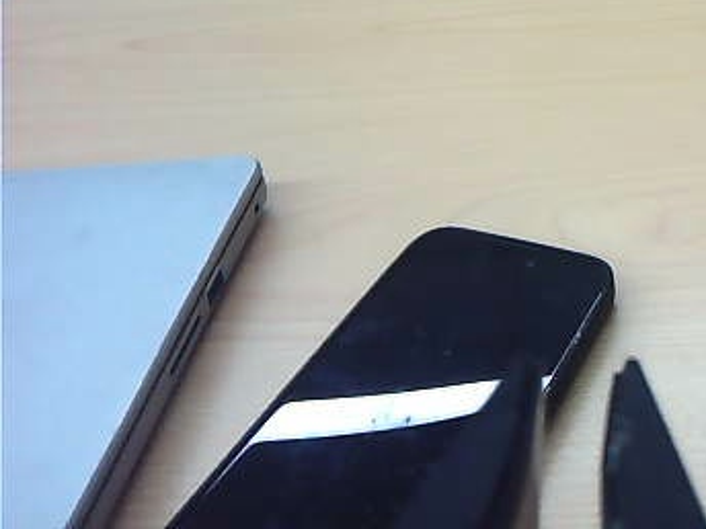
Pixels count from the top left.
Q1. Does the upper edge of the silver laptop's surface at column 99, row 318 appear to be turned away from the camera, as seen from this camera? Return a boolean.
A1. true

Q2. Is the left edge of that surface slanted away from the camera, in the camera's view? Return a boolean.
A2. true

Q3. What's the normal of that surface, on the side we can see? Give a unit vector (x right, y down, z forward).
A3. x=-0.22, y=-0.76, z=-0.62

